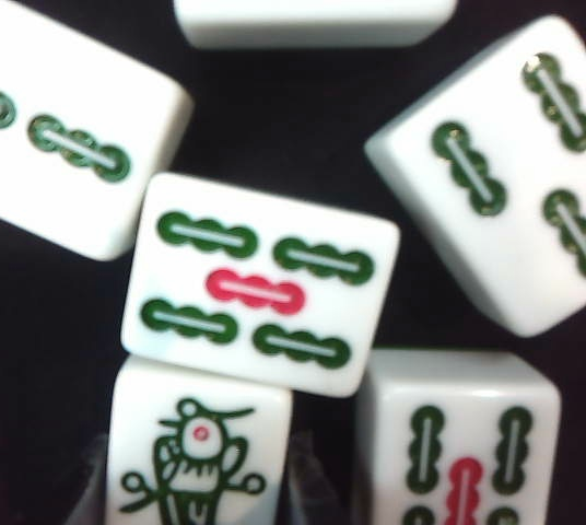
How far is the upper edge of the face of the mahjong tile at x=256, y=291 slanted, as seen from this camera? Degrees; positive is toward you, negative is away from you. 14
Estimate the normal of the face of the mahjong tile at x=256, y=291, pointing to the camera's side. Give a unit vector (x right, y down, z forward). (0.08, 0.19, -0.98)
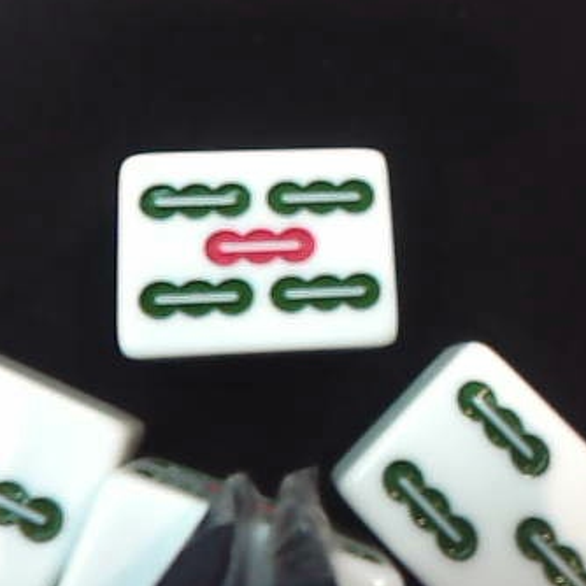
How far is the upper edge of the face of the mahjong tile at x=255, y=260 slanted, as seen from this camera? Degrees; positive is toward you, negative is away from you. -9
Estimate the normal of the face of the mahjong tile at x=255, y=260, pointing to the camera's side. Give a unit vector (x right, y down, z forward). (0.02, -0.12, -0.99)
